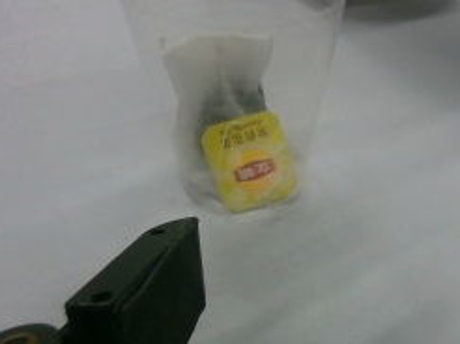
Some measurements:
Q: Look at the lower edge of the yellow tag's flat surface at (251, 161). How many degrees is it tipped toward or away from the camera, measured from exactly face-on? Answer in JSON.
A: {"direction": "away", "degrees": 8}
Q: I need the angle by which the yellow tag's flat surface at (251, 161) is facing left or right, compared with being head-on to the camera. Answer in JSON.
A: {"direction": "right", "degrees": 5}
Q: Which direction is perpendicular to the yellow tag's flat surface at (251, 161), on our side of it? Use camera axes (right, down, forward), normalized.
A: (0.04, 0.16, -0.99)
